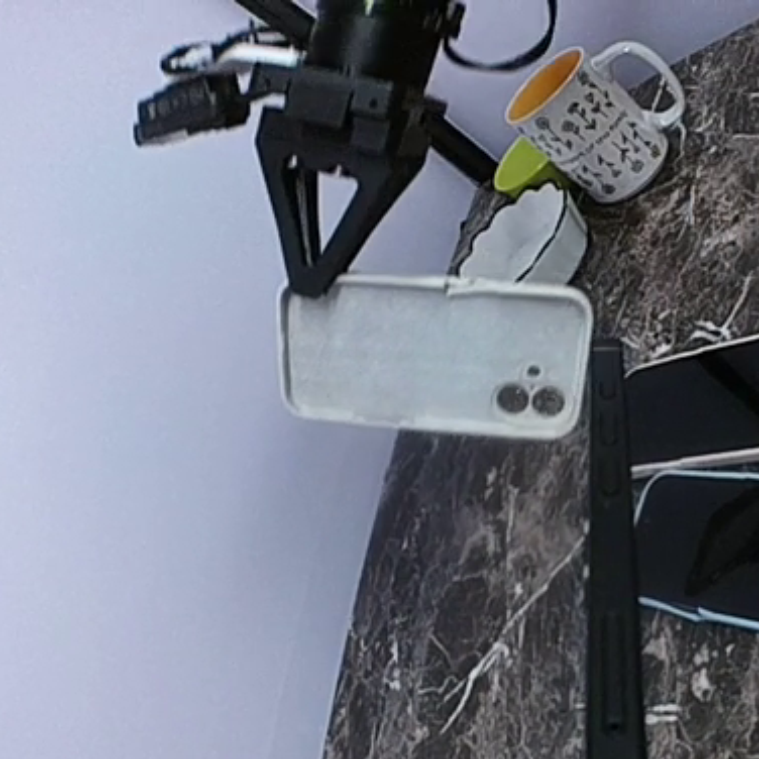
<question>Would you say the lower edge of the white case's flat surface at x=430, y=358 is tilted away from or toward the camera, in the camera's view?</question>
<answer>Away from the camera</answer>
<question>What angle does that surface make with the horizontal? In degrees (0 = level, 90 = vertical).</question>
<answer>65 deg</answer>
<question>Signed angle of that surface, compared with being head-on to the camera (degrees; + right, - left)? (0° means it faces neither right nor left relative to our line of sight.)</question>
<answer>-14</answer>
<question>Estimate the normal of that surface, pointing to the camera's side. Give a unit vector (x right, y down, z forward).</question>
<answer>[-0.29, 0.28, -0.91]</answer>
